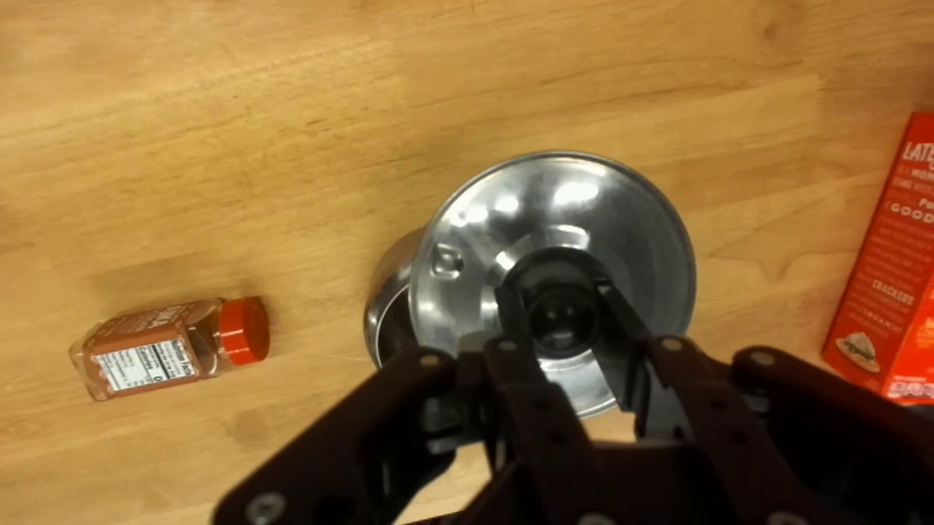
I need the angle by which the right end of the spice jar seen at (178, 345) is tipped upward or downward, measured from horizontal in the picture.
up by 13°
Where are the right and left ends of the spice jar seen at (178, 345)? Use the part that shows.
(268, 324) and (73, 369)
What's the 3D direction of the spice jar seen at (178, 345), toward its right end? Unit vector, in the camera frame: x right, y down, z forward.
x=0.97, y=-0.22, z=0.11
